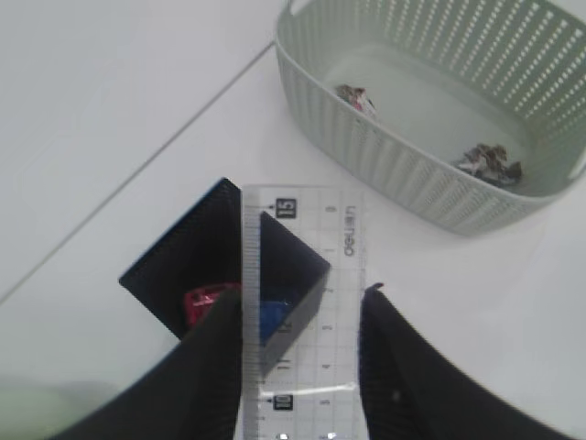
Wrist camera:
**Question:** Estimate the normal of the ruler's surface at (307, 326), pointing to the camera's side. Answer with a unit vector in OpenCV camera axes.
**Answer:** x=0.10, y=0.23, z=-0.97

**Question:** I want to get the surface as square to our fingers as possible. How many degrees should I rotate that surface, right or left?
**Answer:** turn it 6° left

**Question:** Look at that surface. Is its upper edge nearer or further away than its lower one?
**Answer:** nearer

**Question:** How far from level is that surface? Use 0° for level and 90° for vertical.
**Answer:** 36°

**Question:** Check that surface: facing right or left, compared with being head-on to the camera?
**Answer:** right

